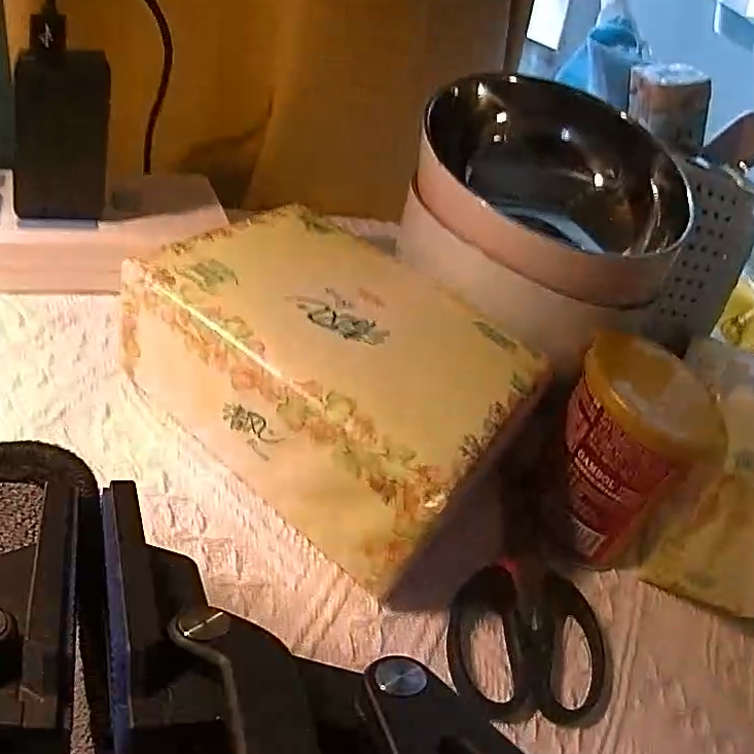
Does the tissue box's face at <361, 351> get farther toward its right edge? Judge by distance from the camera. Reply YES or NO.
YES
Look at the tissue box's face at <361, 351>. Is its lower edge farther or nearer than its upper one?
Nearer.
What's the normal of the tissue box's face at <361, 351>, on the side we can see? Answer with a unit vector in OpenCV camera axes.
[0.29, -0.72, -0.63]
